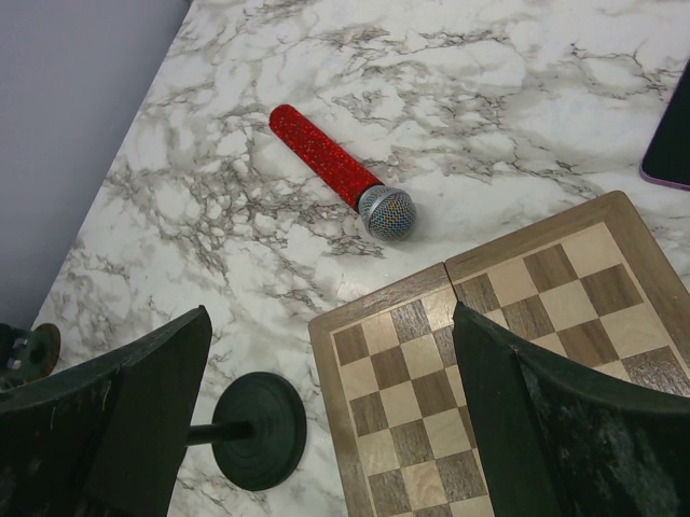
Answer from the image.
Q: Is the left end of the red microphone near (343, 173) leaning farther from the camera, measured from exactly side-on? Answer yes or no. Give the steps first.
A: Ends: left (273, 110); right (408, 233)
Axis, right to left (right, down, forward): x=-0.53, y=-0.60, z=0.59
Result: yes
